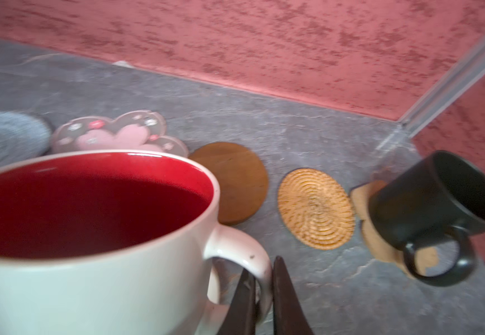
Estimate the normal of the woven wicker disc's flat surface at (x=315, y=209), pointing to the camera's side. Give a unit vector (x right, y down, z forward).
[0.14, -0.56, -0.82]

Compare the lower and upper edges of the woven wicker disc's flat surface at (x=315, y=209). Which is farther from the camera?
Upper.

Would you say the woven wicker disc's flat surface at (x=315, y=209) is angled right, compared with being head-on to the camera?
Yes.

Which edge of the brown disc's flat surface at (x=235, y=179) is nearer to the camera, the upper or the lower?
Lower.

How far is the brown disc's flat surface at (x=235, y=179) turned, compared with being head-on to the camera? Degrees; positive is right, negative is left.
7

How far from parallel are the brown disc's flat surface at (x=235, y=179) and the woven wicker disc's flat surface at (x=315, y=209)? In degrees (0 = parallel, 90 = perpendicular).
0°.

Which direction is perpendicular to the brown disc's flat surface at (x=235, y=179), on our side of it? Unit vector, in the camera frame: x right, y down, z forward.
[0.14, -0.56, -0.81]

